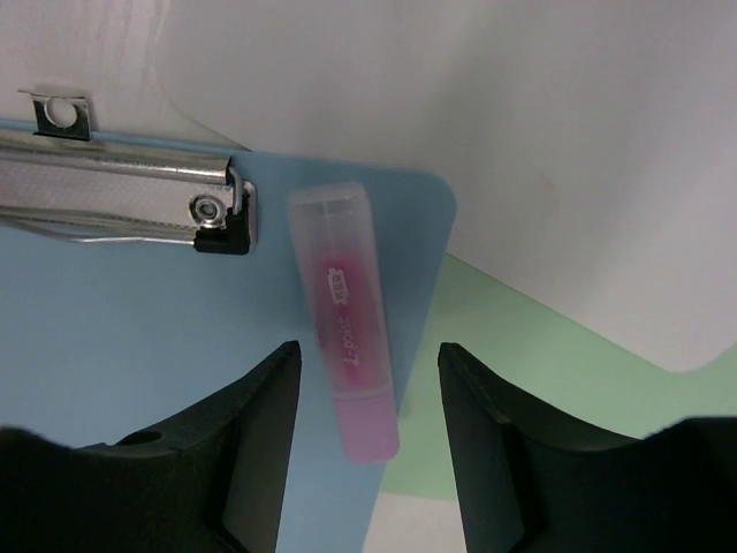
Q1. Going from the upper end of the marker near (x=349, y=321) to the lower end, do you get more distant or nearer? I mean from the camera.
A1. More distant

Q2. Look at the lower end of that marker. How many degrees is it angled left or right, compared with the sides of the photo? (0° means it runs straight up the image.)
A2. Right by 10°

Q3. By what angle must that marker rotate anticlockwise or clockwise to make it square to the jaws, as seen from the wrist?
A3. Turn it clockwise by 7°

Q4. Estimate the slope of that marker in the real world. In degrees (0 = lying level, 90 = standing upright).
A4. 9°

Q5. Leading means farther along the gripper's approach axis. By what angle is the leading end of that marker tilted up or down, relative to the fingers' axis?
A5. Up by 71°

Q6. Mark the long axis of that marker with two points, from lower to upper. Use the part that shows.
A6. (x=373, y=464) and (x=326, y=185)

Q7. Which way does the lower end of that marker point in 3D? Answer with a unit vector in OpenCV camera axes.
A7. (0.12, 0.87, 0.47)

